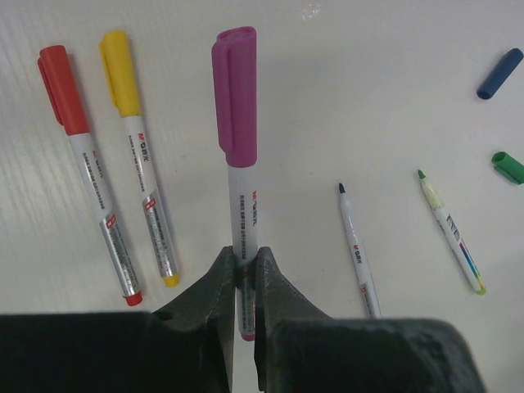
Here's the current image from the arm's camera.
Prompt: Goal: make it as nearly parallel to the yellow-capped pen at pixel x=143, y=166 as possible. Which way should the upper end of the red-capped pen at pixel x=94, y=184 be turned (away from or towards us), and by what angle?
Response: turn it towards us by 1°

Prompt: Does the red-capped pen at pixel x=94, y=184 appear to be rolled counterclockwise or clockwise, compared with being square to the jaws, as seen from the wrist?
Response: CCW

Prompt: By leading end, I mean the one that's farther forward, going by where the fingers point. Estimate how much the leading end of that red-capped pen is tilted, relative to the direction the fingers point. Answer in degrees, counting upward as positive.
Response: 57

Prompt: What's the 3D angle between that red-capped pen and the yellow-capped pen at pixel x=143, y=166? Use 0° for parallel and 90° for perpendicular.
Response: 3°

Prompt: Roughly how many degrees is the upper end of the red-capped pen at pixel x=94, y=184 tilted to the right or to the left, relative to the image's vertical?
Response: left by 19°

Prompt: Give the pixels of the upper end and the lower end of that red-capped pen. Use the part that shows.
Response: x=46, y=46 and x=137, y=304

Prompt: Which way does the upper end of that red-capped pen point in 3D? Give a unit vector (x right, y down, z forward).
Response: [-0.21, -0.95, -0.23]

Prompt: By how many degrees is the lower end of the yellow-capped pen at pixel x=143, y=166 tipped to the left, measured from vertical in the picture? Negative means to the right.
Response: -14

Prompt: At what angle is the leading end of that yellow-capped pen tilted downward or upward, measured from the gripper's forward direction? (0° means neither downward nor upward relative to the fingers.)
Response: up by 56°

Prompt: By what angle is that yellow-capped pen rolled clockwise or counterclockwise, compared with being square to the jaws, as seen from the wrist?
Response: CCW by 11°

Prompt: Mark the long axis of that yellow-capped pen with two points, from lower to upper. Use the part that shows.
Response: x=173, y=286 and x=109, y=30

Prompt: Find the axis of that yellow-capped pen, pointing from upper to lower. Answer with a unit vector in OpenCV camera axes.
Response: [0.16, 0.96, 0.23]

